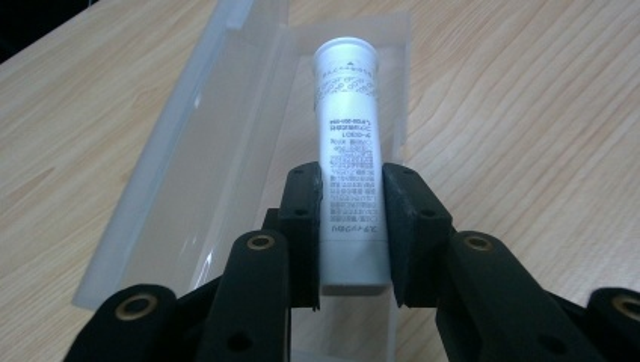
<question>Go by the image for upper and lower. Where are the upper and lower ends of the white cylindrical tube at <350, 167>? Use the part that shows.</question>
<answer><343, 37> and <356, 294></answer>
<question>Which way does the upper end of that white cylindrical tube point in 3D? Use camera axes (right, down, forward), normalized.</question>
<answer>x=-0.01, y=-0.93, z=0.36</answer>
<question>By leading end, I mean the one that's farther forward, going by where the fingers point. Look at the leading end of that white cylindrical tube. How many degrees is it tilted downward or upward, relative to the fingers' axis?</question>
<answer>51° up</answer>
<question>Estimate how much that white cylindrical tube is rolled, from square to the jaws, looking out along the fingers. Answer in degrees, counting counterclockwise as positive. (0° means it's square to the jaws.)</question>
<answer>1</answer>
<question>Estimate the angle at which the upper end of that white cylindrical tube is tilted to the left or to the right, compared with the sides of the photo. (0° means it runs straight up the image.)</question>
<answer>3° left</answer>
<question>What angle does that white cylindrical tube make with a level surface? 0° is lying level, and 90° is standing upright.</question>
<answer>9°</answer>
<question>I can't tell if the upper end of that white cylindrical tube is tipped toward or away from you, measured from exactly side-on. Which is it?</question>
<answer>away</answer>
